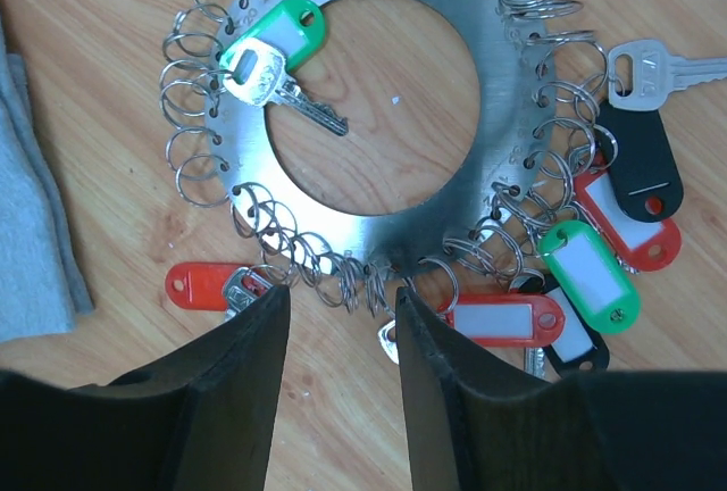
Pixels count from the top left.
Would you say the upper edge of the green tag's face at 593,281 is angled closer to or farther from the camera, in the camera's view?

closer

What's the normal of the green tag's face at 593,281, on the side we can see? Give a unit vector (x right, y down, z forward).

[-0.12, 0.18, -0.97]

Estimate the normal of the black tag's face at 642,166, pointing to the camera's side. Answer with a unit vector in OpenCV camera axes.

[-0.19, 0.06, -0.98]

